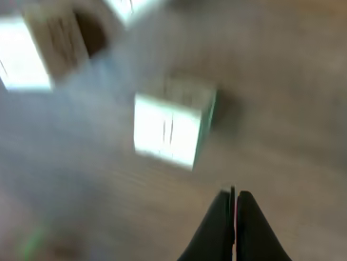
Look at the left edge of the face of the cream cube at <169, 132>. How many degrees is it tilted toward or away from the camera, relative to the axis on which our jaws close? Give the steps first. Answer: Normal (right, down, forward): x=-0.35, y=0.55, z=-0.76
Line between the fingertips: x=0.98, y=0.02, z=-0.20
Result: 10 degrees away
